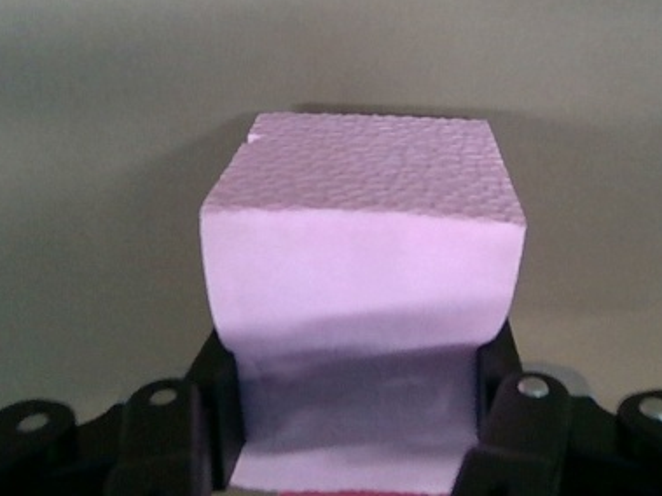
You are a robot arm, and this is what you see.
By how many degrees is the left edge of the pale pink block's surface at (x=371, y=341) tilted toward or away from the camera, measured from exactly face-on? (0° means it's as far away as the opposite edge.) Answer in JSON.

{"direction": "away", "degrees": 2}

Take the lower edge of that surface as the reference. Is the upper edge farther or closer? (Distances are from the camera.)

closer

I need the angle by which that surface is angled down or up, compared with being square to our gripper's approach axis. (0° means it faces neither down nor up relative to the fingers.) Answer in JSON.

{"direction": "down", "degrees": 11}

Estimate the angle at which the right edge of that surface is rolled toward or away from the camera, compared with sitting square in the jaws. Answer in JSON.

{"direction": "away", "degrees": 1}

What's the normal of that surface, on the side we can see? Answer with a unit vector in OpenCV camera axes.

(-0.08, 0.52, -0.85)

